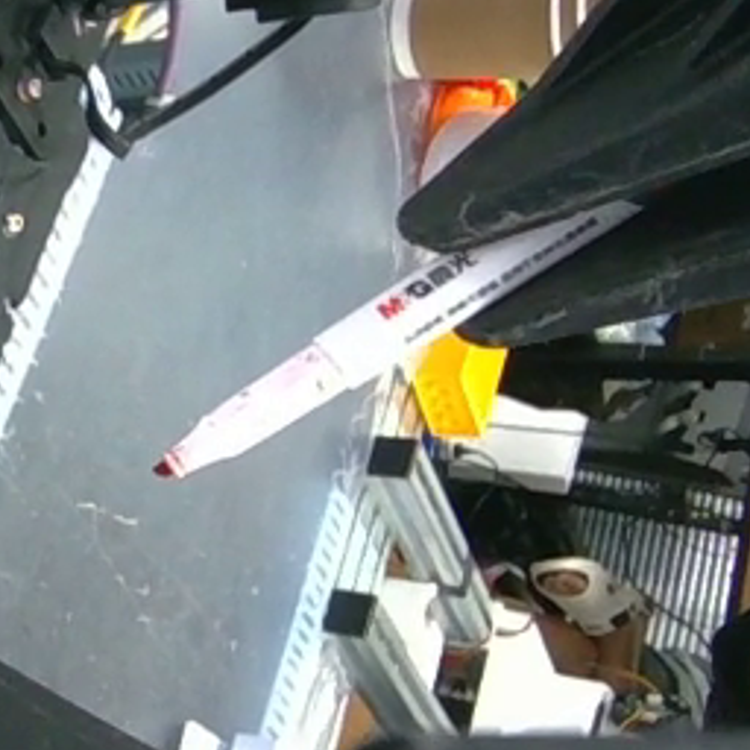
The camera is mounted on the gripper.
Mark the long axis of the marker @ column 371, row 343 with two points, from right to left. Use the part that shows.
column 621, row 191 and column 157, row 473
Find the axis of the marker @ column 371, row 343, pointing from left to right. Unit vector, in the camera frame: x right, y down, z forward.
[0.83, -0.56, 0.05]
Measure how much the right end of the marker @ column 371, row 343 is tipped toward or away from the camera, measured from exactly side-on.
4° away.
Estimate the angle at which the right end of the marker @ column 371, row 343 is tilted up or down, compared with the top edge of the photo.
31° up.
